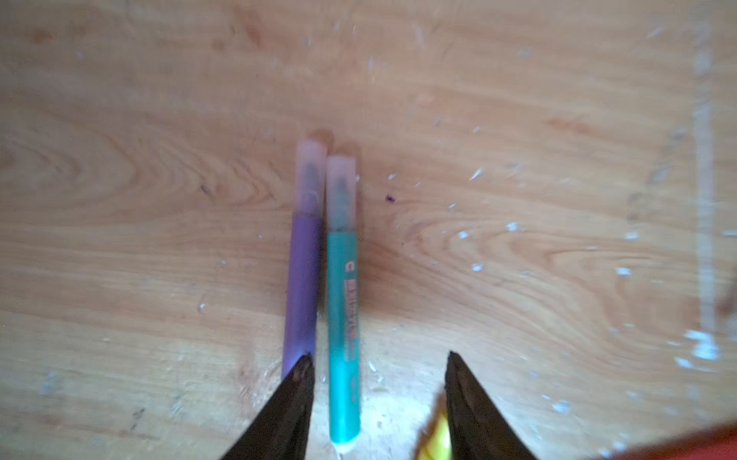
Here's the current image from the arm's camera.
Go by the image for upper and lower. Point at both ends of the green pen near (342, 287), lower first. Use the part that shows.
(347, 452) and (339, 155)
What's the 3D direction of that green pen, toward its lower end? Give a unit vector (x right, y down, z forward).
x=0.04, y=0.99, z=-0.09
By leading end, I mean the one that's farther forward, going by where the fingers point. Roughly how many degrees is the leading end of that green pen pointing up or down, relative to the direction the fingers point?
Up by 56°.
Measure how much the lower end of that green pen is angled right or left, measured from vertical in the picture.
Right by 2°.
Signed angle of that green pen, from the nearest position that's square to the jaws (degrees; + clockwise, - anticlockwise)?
-3
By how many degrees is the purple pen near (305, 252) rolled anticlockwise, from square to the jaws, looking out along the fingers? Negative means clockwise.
-2
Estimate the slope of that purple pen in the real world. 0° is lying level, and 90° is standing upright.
4°.
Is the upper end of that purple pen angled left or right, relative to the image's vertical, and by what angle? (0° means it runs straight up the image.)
Right by 3°.
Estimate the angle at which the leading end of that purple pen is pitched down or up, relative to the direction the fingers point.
Up by 57°.
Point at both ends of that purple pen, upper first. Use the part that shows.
(311, 140) and (299, 376)
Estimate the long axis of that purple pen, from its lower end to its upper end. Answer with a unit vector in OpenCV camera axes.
x=0.03, y=-1.00, z=0.09
